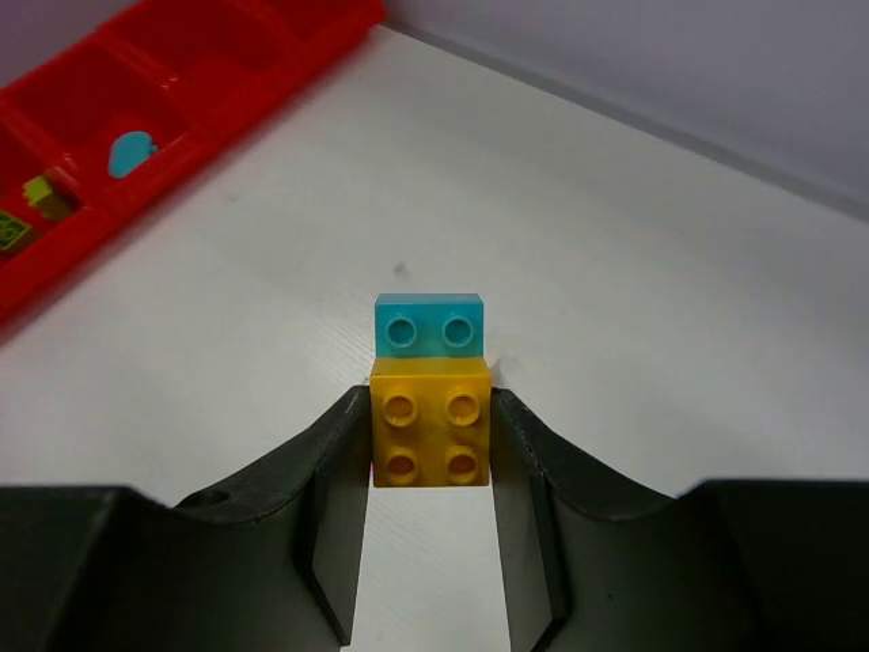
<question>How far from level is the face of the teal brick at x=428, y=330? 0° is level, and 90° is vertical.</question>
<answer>27 deg</answer>
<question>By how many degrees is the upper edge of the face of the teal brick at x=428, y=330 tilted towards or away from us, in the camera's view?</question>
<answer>away by 1 deg</answer>
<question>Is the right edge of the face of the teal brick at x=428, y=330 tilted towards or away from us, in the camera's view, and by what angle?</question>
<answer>0 deg</answer>
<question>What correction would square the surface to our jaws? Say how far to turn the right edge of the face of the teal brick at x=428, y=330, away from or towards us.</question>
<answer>turn it towards us by 1 deg</answer>
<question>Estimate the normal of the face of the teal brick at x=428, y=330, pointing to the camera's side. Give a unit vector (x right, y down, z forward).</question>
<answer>(0.01, -0.02, -1.00)</answer>
